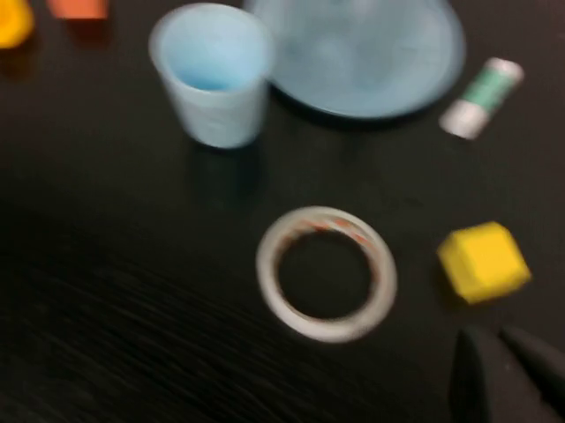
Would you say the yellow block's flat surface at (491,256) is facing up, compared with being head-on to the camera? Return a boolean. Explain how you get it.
Normal (right, down, forward): x=0.05, y=-0.43, z=-0.90
Result: True
